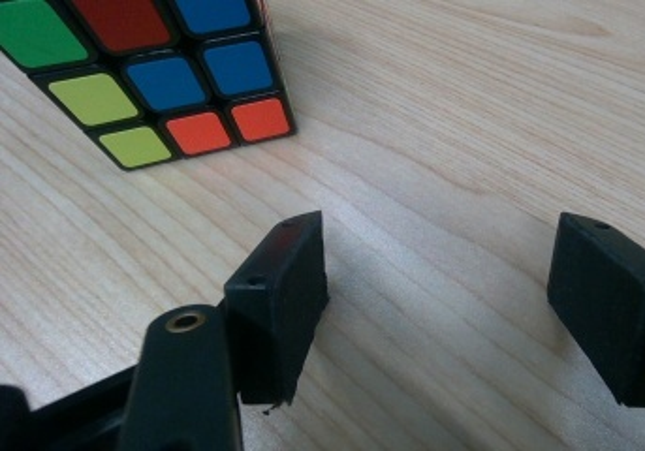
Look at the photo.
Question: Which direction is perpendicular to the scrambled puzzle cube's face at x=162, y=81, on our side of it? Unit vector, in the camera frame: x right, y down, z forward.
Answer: (0.17, 0.82, -0.55)

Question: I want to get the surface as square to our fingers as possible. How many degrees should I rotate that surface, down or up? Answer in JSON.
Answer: {"turn": "up", "degrees": 41}

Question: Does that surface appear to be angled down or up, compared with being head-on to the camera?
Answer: Down

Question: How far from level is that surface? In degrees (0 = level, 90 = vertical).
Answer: 88 degrees

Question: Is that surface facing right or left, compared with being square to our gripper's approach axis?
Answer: Right

